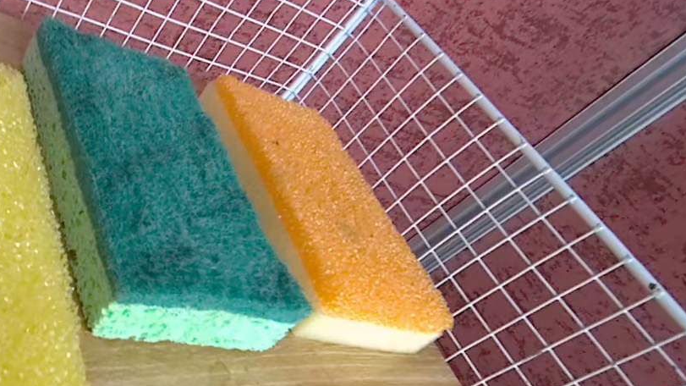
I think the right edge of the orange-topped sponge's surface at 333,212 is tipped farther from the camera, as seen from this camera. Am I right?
yes
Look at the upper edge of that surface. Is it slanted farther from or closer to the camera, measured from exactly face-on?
farther
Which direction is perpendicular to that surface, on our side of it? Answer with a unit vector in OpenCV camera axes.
[0.69, -0.64, -0.34]
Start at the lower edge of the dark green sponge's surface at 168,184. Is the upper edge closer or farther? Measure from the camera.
farther
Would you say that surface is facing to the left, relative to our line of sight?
no
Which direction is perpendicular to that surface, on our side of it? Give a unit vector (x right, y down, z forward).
[0.67, -0.66, -0.35]
